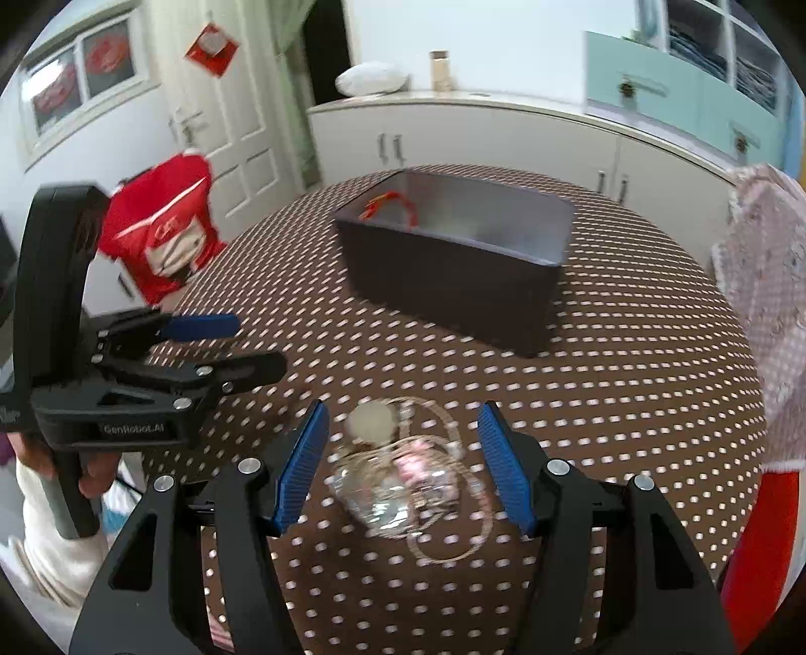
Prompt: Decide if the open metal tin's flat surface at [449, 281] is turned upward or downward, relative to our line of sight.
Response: Down.

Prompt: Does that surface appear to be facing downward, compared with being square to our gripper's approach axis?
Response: Yep.

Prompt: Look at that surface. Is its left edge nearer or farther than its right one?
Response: Farther.

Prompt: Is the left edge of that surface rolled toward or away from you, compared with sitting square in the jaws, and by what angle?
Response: 30 degrees away.

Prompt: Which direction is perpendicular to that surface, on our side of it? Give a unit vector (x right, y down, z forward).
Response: x=-0.50, y=0.66, z=-0.56

